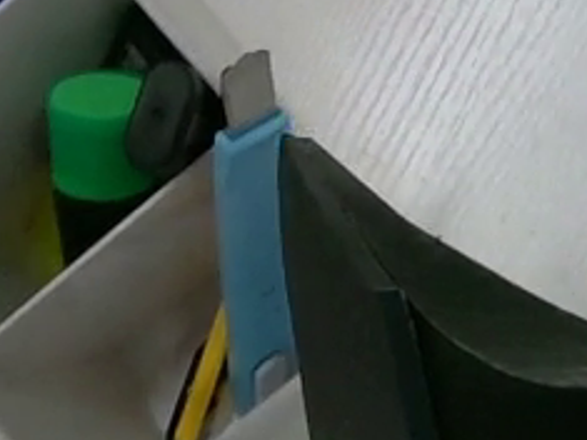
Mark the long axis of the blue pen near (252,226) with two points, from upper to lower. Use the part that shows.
(238,52) and (266,410)
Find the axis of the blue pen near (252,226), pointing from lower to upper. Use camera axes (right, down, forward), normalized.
x=-0.03, y=-0.72, z=-0.69
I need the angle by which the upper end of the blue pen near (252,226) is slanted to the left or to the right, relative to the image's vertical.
to the left by 5 deg
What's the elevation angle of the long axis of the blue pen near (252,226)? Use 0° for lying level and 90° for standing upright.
46 deg
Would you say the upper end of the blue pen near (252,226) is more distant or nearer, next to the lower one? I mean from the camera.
nearer
